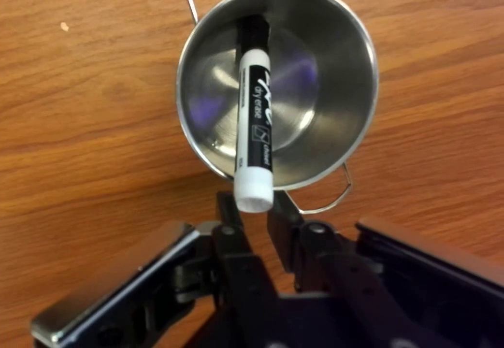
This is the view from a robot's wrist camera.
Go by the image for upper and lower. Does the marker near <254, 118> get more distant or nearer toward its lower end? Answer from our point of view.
nearer

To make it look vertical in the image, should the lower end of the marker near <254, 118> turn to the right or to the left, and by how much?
turn it 1 degree to the right

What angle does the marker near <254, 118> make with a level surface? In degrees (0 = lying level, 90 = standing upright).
38 degrees

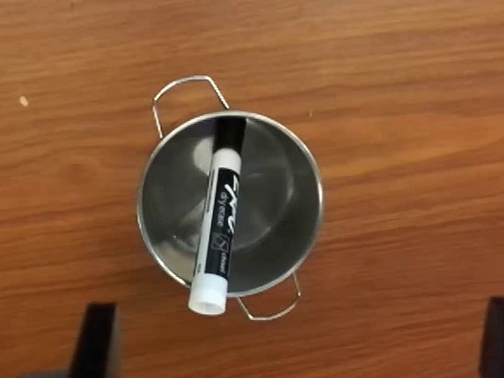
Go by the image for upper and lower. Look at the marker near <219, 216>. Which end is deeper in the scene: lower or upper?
the upper end

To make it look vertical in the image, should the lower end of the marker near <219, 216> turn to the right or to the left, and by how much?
turn it 6 degrees to the right

